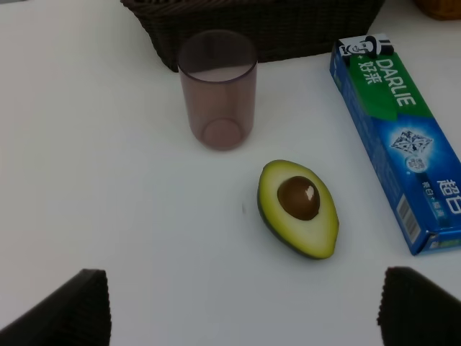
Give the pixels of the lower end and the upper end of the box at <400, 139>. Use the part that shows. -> <447, 250> and <355, 32>
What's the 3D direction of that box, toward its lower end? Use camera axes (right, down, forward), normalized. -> x=0.11, y=0.83, z=-0.55
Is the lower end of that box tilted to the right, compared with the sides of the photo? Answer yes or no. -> Yes
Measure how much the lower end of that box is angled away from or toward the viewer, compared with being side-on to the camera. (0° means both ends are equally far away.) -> 34° toward
